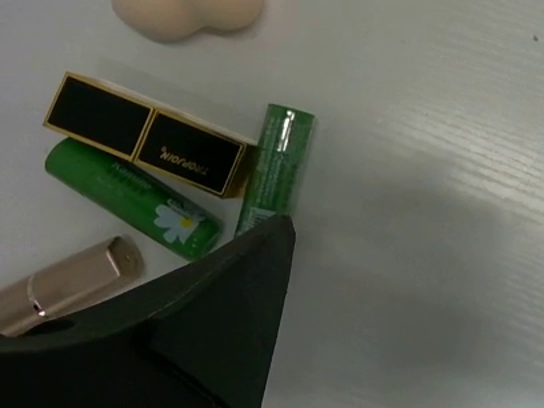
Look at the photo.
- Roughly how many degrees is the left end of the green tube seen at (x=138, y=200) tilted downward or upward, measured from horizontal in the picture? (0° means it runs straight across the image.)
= Upward by 32 deg.
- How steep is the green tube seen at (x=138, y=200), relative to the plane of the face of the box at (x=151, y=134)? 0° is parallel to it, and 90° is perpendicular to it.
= 1 deg.
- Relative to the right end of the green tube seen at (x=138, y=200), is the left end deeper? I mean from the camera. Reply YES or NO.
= YES
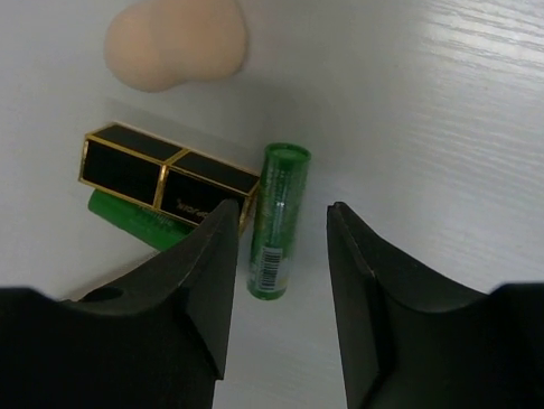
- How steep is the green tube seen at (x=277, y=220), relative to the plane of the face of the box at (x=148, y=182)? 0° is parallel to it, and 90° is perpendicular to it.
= 1 deg.
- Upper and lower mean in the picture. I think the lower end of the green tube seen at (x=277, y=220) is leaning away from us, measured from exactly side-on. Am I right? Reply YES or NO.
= YES
